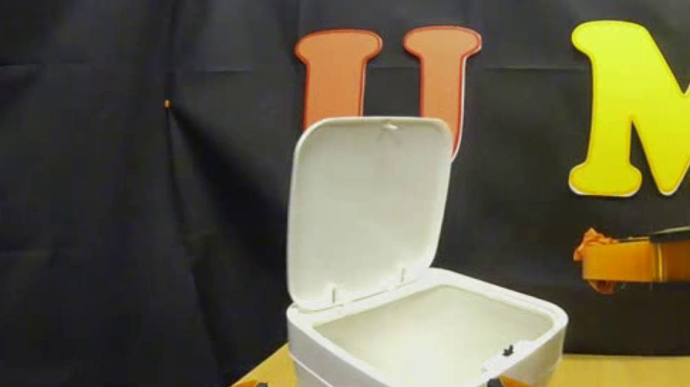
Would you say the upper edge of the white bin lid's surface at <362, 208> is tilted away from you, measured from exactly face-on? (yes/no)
no
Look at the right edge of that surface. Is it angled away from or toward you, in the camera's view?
away
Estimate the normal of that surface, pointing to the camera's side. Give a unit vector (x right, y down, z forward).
[0.62, 0.26, -0.74]
